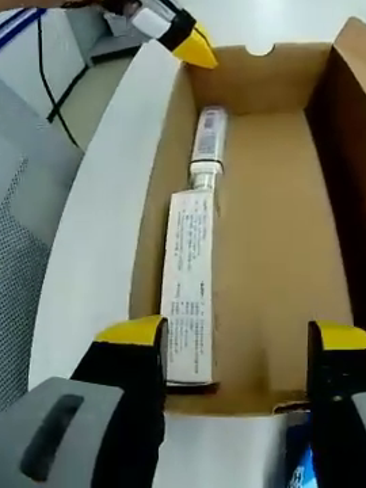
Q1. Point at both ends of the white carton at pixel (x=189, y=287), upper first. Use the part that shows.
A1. (x=191, y=189) and (x=190, y=384)

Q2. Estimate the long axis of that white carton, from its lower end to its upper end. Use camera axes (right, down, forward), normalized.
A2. [0.04, -0.90, 0.44]

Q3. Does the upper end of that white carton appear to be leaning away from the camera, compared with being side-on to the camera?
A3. Yes.

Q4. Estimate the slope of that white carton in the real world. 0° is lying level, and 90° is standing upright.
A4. 1°.

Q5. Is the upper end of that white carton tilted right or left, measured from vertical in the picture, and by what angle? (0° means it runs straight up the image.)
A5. 0°.

